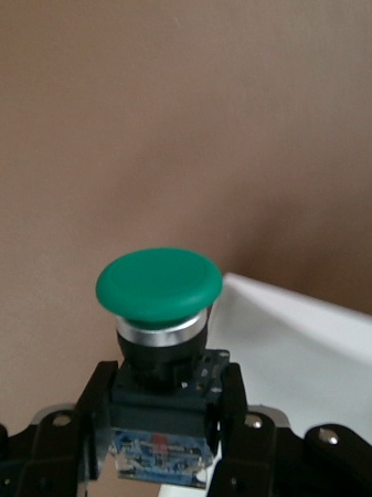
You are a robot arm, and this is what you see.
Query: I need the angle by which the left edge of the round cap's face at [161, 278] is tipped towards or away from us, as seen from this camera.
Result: away by 4°
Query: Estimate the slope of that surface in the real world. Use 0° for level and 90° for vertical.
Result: 76°
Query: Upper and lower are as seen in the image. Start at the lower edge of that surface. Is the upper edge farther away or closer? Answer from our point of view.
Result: farther away
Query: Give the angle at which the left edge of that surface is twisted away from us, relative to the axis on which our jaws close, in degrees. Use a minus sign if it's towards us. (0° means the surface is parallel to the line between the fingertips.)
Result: -1
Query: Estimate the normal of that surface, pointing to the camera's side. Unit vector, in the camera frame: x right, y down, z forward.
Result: [-0.01, -0.86, -0.51]
